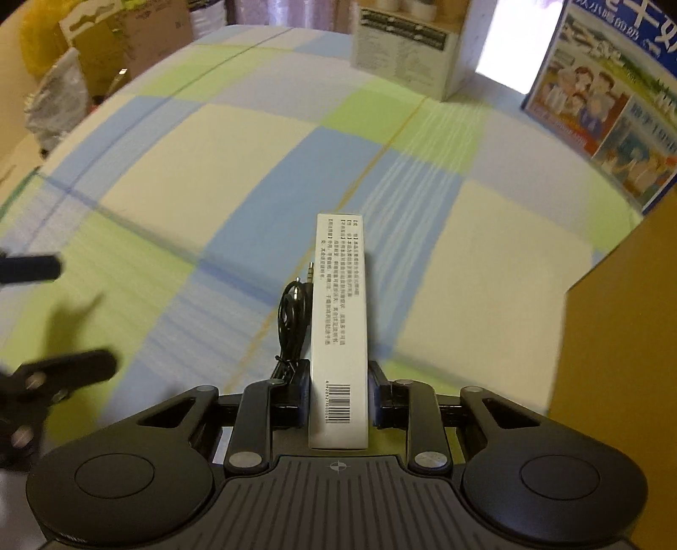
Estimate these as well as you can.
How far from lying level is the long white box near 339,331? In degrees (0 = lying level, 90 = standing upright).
8 degrees.
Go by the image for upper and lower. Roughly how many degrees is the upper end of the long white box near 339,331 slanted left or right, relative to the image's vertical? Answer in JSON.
{"direction": "left", "degrees": 1}
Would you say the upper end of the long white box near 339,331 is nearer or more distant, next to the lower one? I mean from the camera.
More distant.
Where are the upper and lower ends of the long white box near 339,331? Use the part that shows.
337,213 and 340,449
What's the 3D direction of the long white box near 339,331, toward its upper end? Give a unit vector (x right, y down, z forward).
(-0.01, -0.81, 0.59)
